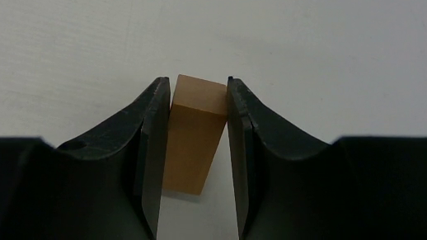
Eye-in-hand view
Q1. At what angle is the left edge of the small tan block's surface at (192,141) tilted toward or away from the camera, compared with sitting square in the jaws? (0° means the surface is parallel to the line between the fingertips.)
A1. away by 1 deg

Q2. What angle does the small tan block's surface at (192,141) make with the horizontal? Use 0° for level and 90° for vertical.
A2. 63 deg

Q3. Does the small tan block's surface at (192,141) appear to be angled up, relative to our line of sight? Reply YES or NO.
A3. NO

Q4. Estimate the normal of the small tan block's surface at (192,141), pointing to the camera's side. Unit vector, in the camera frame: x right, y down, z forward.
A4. [0.01, 0.66, -0.75]

